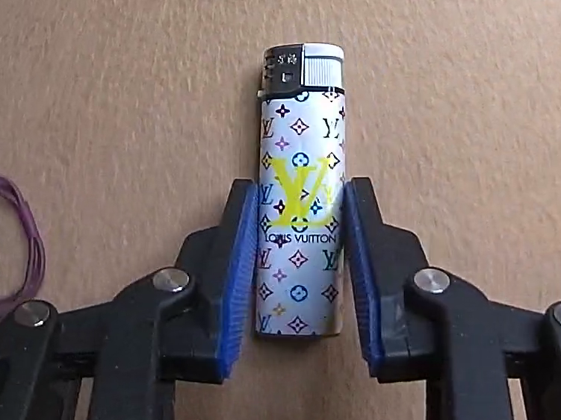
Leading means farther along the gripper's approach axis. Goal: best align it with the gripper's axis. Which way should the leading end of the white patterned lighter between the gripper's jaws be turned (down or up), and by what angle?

Turn it 59 degrees down.

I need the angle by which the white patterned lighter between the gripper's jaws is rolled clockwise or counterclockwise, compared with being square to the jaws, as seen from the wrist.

1 degree clockwise.

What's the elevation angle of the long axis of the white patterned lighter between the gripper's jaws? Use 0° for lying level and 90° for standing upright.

3 degrees.

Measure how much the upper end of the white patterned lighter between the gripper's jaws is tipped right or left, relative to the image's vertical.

1 degree right.

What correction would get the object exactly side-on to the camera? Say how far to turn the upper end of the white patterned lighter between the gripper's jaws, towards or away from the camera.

Turn it 2 degrees towards the camera.

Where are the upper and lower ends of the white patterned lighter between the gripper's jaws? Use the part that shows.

x=305, y=43 and x=299, y=338

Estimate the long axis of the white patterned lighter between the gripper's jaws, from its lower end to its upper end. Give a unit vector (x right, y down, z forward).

(0.03, -1.00, 0.00)

